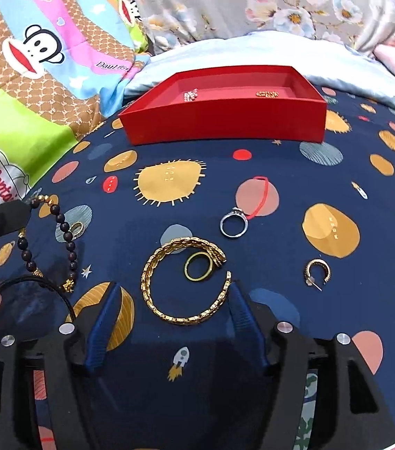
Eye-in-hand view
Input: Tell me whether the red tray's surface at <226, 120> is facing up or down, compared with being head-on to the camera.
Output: down
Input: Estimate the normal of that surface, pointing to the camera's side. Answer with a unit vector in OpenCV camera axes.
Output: x=-0.23, y=0.80, z=-0.55
